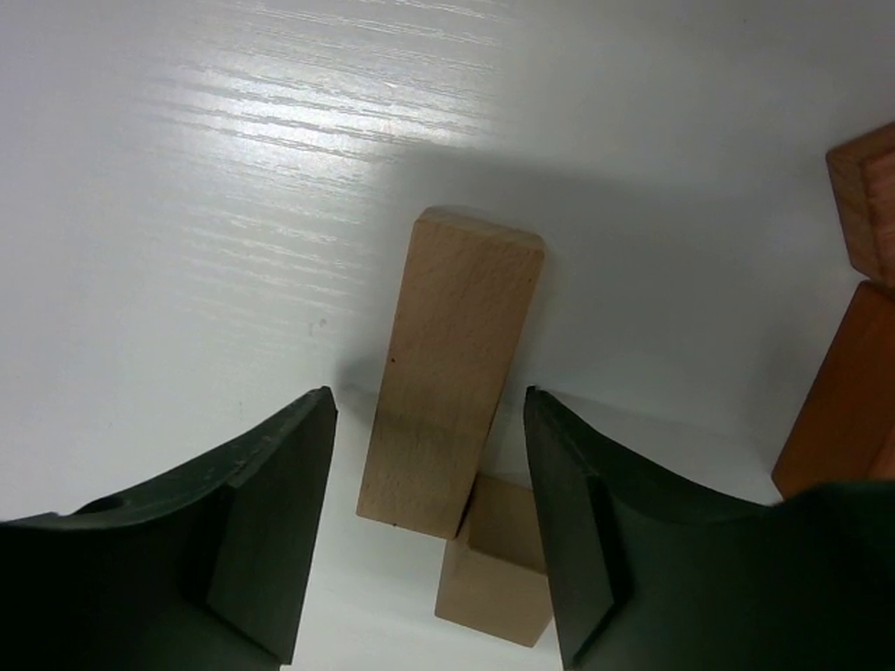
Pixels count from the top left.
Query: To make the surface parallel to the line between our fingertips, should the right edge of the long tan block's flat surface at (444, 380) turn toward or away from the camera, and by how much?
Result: Turn it away from the camera by 8 degrees.
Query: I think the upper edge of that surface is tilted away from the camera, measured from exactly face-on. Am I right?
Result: No.
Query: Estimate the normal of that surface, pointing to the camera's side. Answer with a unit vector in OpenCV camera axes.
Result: x=-0.15, y=0.41, z=-0.90
